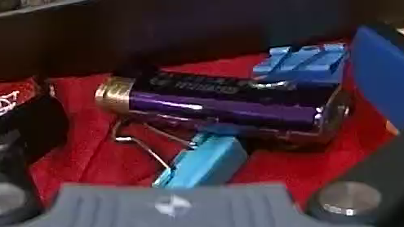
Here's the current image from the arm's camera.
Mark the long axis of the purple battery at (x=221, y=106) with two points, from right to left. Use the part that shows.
(x=347, y=116) and (x=96, y=89)
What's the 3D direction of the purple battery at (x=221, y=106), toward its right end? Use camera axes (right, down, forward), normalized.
x=0.84, y=0.11, z=-0.53
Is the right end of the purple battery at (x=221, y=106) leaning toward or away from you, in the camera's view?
toward me
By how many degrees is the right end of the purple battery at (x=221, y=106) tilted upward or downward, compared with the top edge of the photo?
downward by 6°
